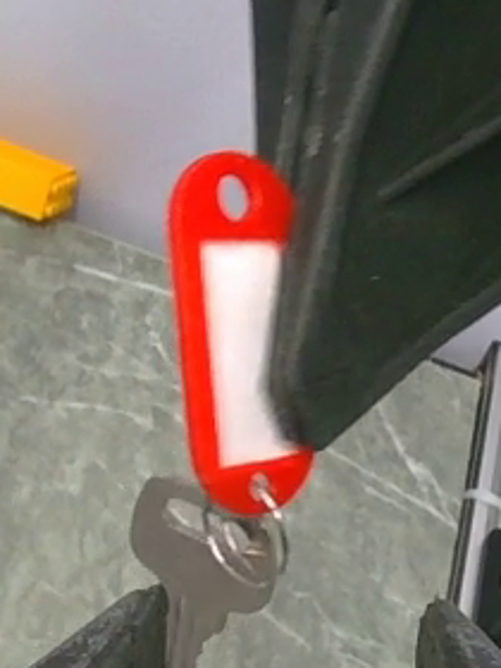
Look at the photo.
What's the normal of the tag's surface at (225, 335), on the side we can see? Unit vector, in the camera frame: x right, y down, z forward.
x=0.66, y=-0.08, z=-0.74
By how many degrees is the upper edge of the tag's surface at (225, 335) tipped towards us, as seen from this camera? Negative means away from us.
-6
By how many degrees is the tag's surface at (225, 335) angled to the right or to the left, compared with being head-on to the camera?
To the right by 40 deg.
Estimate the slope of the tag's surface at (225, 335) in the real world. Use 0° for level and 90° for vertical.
44 deg.
